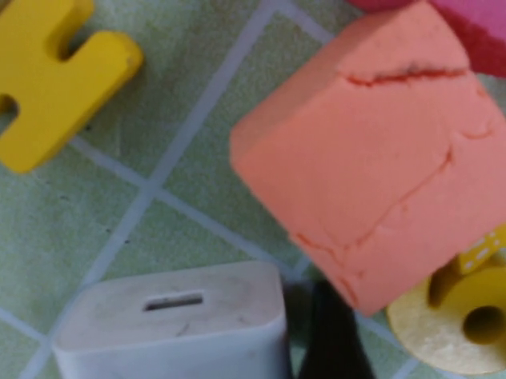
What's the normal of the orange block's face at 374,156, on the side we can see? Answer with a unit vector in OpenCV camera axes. x=0.01, y=0.26, z=-0.97
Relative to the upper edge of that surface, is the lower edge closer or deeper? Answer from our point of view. Deeper
